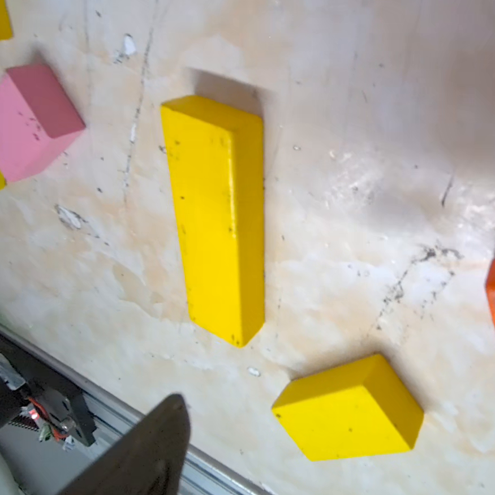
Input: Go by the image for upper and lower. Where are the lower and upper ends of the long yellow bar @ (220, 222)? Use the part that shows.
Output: (226, 350) and (214, 96)
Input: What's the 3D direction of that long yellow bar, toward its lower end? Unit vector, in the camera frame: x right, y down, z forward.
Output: [0.02, 0.80, 0.60]
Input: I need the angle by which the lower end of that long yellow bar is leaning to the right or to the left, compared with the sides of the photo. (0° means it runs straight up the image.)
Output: right by 3°
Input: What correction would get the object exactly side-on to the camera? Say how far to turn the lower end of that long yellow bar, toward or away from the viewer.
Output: turn it toward the viewer by 36°
